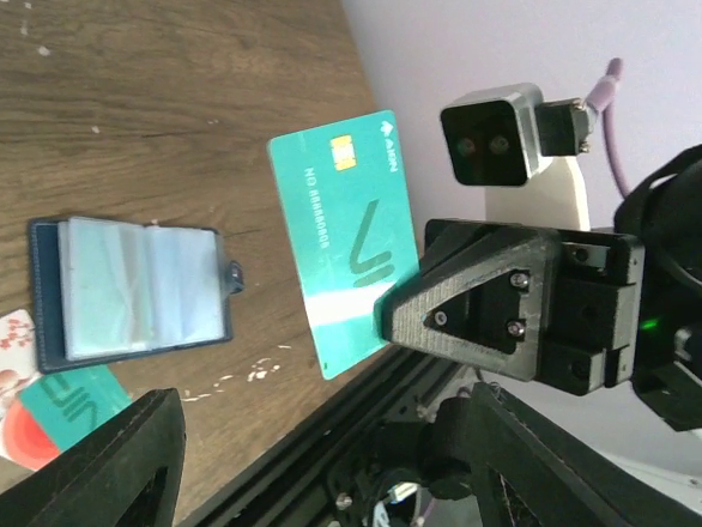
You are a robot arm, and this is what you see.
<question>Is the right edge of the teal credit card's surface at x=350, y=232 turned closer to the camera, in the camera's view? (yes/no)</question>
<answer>no</answer>
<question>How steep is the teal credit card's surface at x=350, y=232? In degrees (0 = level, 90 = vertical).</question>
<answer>25°</answer>
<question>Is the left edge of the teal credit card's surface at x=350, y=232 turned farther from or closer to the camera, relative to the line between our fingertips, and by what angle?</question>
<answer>35° closer</answer>
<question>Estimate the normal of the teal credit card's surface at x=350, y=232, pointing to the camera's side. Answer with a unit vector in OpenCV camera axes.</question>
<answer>(0.61, 0.15, -0.78)</answer>
